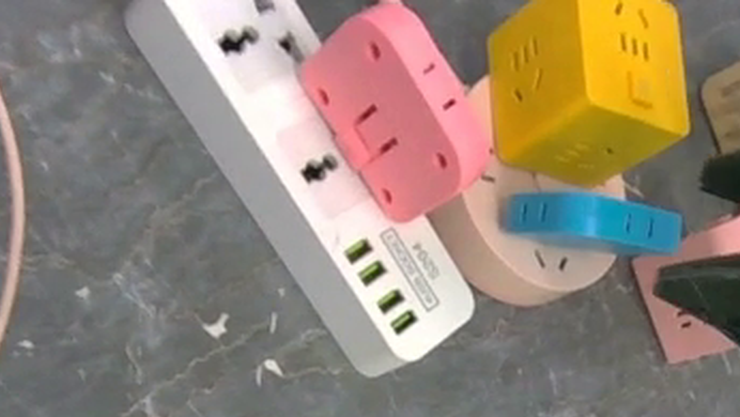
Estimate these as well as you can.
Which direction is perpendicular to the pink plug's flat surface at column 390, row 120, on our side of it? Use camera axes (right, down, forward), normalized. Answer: [-0.67, 0.43, -0.61]
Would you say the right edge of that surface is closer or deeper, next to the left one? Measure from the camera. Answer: Closer
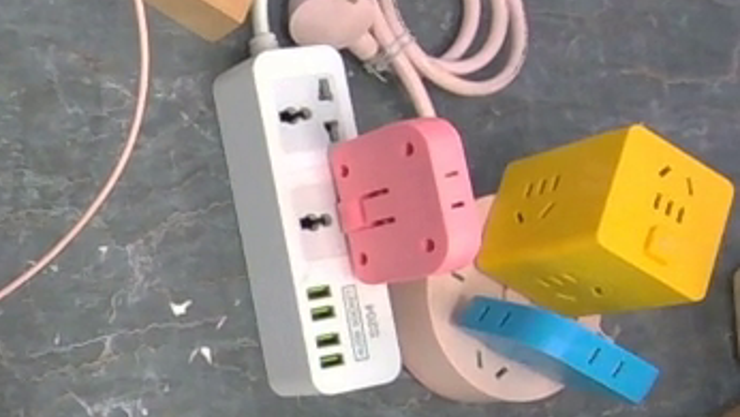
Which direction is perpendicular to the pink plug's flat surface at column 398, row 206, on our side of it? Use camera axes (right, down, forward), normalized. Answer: [-0.72, 0.12, -0.69]
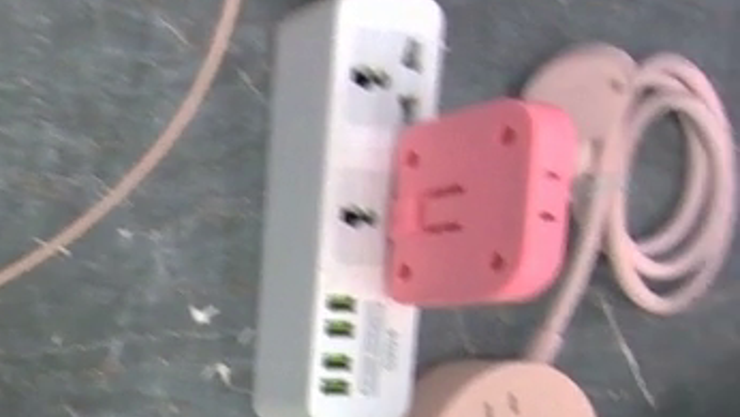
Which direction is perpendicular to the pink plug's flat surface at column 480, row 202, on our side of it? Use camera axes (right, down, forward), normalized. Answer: [-0.73, -0.07, -0.68]
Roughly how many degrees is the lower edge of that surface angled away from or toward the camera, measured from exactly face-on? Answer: 6° toward
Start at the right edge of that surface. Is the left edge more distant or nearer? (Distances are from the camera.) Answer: More distant
